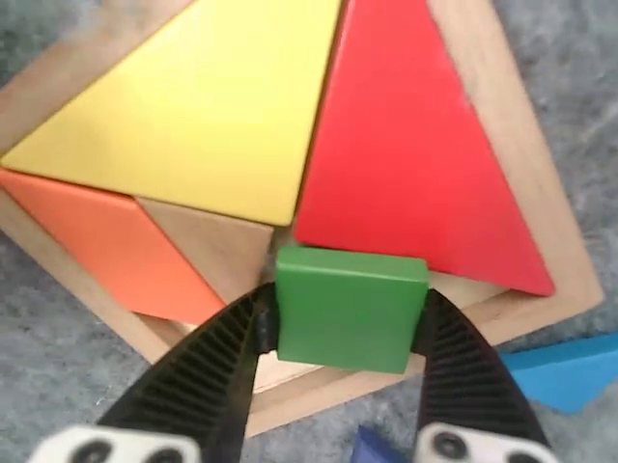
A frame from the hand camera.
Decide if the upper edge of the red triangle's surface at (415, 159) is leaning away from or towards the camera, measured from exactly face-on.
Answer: towards
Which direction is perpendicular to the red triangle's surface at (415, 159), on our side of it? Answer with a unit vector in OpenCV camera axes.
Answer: x=-0.05, y=0.50, z=-0.86
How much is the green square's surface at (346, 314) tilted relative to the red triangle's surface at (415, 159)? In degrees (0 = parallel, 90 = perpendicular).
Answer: 8 degrees
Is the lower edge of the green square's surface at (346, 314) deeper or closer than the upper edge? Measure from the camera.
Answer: deeper
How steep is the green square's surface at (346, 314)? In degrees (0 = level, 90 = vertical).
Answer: 7 degrees
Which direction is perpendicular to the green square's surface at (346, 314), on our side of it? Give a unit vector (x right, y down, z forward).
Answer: x=-0.16, y=0.56, z=-0.82
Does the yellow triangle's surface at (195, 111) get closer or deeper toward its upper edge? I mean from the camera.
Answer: closer
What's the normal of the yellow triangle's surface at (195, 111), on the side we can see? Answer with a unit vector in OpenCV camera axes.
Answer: x=-0.07, y=0.49, z=-0.87
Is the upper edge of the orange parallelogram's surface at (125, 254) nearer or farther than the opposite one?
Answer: nearer
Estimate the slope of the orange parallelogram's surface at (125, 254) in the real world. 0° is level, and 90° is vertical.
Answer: 1 degree
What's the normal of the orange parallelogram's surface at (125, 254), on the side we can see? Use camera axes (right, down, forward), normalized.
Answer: x=-0.06, y=0.53, z=-0.85
